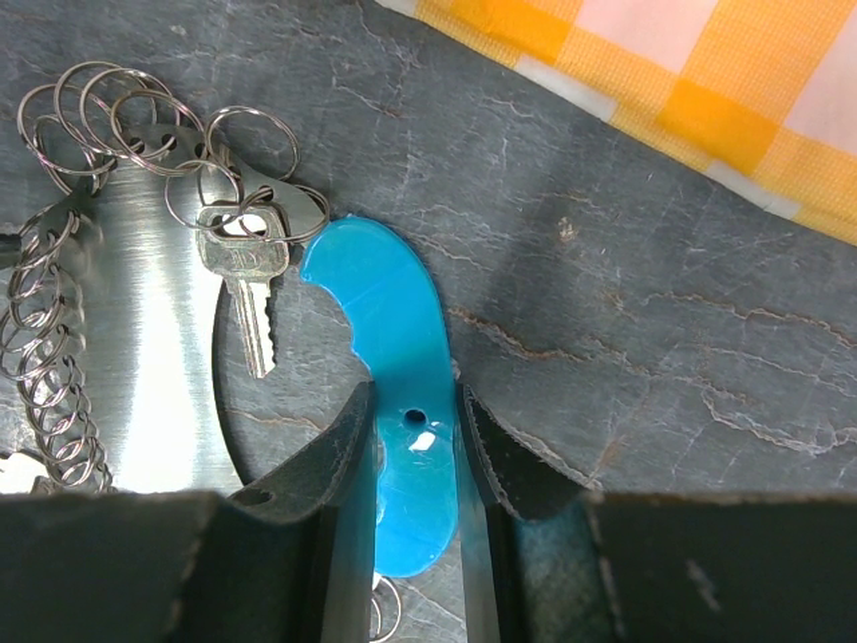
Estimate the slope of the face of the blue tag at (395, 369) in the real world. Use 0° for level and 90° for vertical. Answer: 1 deg.
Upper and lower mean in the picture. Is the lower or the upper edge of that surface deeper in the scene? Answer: Lower.
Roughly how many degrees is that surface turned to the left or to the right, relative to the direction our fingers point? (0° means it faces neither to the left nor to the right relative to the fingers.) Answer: Left by 9 deg.
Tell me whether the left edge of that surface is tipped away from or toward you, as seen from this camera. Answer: Away.
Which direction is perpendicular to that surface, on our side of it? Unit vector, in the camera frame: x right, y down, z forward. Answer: [-0.12, 0.30, -0.95]
